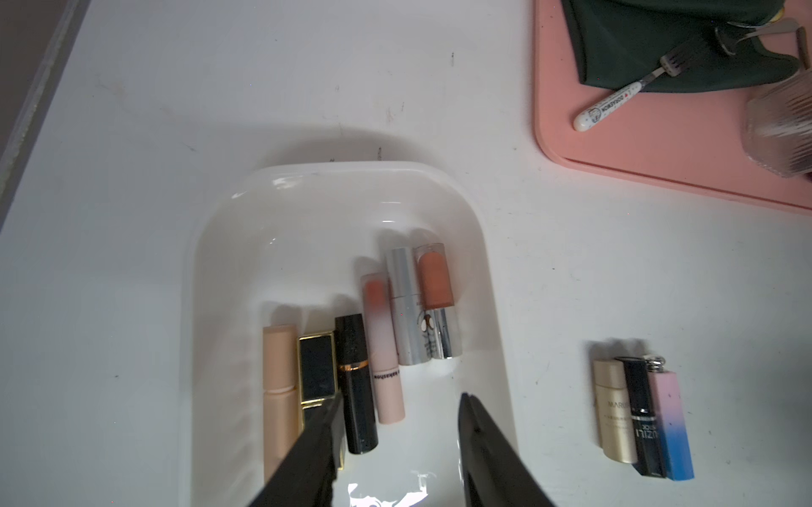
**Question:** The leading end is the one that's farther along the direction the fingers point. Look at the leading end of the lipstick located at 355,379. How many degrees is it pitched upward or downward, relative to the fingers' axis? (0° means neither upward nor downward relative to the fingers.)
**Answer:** up by 52 degrees

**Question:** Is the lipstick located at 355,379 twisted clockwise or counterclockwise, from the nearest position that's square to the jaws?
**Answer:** CCW

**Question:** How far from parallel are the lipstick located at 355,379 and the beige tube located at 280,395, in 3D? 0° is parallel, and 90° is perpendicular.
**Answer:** 6 degrees

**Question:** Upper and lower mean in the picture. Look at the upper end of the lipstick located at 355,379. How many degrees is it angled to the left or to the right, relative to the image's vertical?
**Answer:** left by 6 degrees

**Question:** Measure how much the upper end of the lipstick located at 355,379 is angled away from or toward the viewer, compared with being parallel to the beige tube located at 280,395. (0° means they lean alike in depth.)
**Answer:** away by 3 degrees

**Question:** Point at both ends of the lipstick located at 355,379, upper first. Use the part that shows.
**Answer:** 348,315 and 363,453

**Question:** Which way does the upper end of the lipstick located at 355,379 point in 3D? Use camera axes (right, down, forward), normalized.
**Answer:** x=-0.15, y=-0.97, z=0.18

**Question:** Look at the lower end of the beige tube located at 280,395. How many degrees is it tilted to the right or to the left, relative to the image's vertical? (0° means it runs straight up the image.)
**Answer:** left by 1 degree

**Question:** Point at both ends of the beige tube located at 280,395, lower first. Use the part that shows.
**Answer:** 278,478 and 281,325

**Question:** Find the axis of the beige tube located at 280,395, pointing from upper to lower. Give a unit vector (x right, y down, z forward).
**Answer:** x=0.06, y=0.99, z=-0.15

